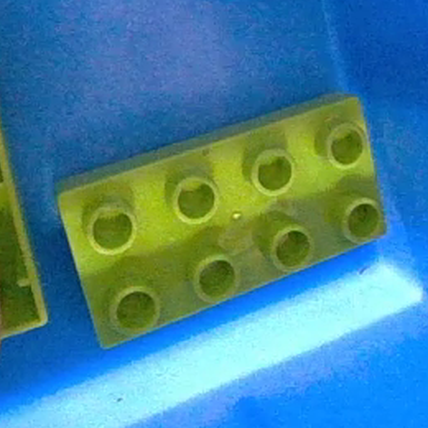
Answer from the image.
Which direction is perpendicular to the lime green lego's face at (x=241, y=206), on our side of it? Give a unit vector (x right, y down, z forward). x=0.30, y=0.29, z=-0.91
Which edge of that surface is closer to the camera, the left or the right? left
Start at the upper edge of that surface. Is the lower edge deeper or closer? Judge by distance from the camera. deeper
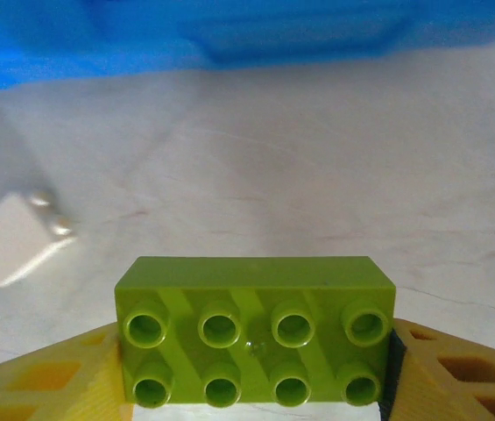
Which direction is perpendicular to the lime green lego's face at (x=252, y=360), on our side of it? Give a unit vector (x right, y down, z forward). x=0.01, y=0.18, z=-0.98
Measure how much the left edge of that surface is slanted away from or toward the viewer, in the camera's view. 2 degrees toward
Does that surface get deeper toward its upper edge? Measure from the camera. nope
